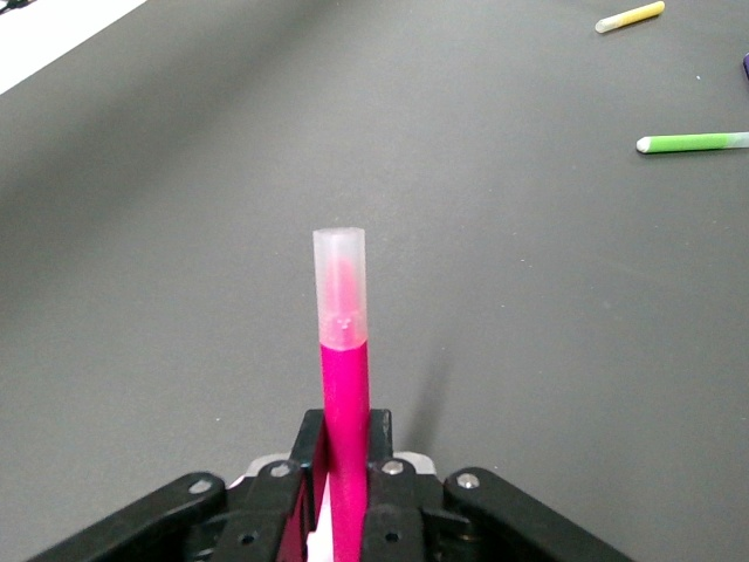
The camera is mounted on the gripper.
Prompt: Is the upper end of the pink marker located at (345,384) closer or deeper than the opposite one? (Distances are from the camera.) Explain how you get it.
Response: Ends: upper (339,228); lower (353,561)
Axis, lower to upper (right, down, forward): x=-0.03, y=-0.99, z=-0.15
Result: Closer

